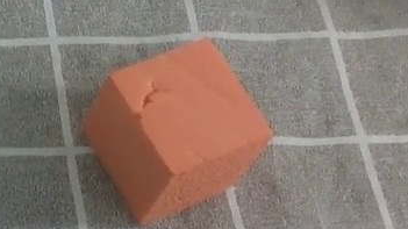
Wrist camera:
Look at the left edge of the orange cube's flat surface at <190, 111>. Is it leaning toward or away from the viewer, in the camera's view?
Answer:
toward
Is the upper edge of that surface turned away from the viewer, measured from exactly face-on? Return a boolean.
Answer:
true
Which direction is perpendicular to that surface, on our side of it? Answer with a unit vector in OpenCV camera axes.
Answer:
x=0.31, y=-0.47, z=-0.83
